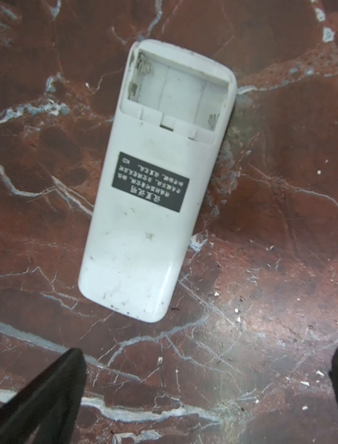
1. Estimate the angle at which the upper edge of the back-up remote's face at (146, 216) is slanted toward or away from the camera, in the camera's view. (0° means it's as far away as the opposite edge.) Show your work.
Normal (right, down, forward): (-0.22, 0.21, -0.95)
Result: toward by 12°
